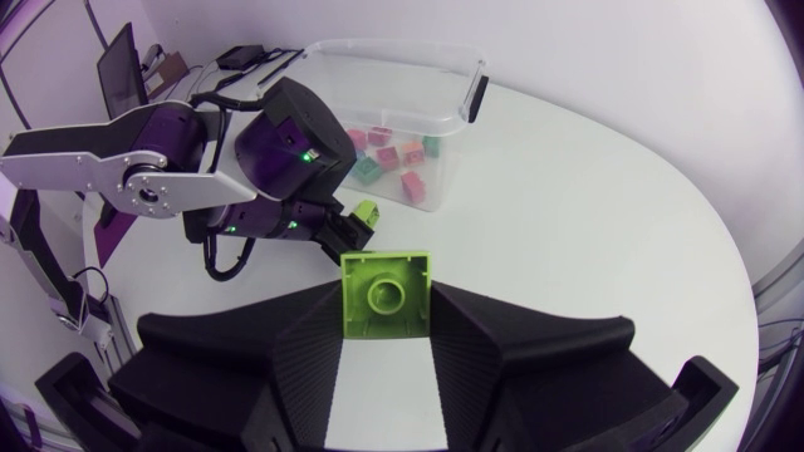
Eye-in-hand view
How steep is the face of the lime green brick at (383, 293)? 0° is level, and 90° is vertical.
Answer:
30 deg
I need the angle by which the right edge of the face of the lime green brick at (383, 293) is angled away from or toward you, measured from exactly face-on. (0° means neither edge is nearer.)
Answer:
0 deg
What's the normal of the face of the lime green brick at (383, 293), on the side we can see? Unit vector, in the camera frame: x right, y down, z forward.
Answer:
[0.07, -0.07, -1.00]
